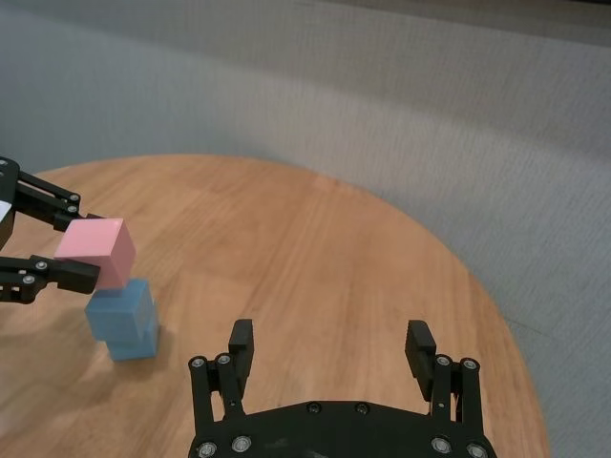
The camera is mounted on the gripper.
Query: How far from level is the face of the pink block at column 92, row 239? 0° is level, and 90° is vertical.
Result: 10°
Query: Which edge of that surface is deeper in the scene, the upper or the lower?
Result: Upper
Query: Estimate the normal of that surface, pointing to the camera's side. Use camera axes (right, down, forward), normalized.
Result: [0.08, -0.69, -0.71]
